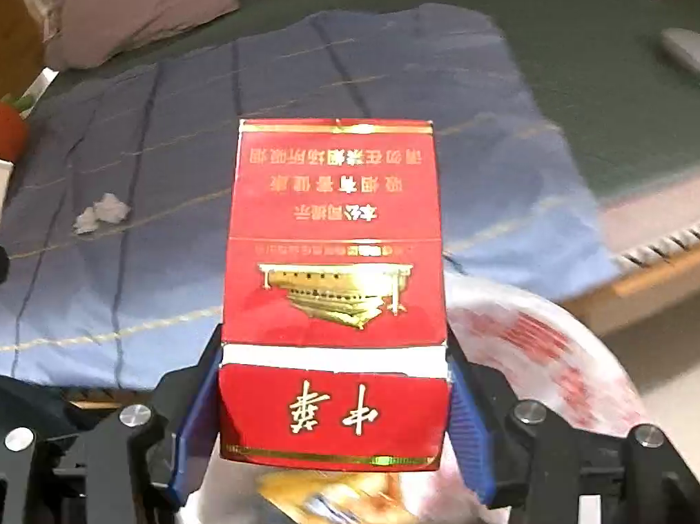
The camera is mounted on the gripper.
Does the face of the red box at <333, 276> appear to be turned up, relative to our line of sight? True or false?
true

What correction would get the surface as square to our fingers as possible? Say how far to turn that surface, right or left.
turn it 1° right

